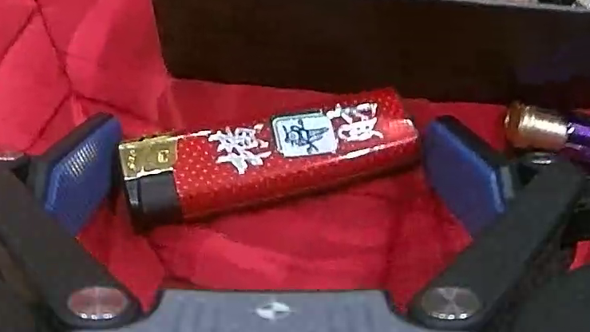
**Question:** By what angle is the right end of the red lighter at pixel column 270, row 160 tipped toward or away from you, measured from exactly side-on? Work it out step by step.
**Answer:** Ends: right column 414, row 124; left column 124, row 190
Axis, left to right (right, down, forward): [0.95, -0.23, 0.19]
Result: 9° away from me

